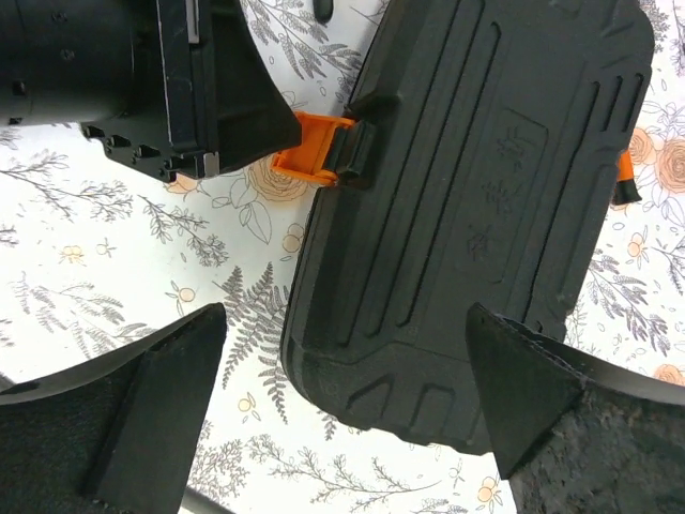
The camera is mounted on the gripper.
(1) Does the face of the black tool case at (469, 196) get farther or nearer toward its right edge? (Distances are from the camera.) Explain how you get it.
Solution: Normal (right, down, forward): x=0.26, y=0.07, z=-0.96
Result: Farther
